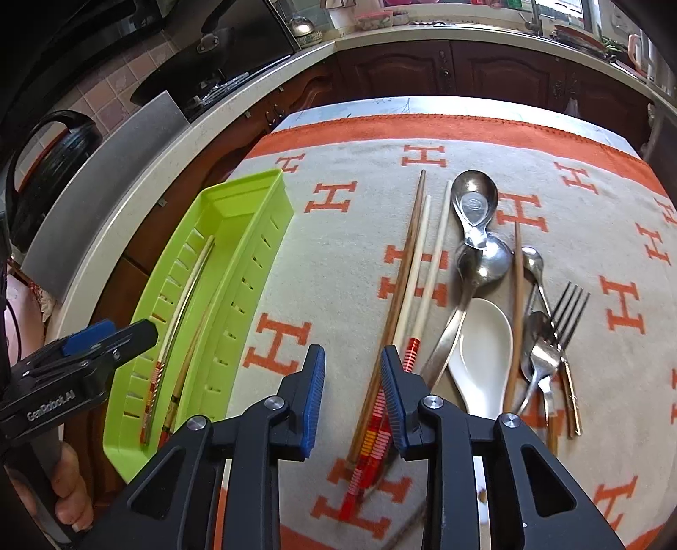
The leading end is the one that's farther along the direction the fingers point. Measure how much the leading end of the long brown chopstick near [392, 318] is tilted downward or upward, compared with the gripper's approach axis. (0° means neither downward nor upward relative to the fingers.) Up by 50 deg
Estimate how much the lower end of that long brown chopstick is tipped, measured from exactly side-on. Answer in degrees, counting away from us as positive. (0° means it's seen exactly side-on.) -30
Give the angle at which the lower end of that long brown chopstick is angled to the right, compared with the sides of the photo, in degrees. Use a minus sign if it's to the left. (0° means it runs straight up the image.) -15
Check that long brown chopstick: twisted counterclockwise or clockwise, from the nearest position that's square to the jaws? CW
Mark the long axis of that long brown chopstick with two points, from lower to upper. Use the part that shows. [348, 463] and [424, 170]
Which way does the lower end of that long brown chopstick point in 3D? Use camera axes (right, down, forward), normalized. [-0.31, 0.84, -0.45]
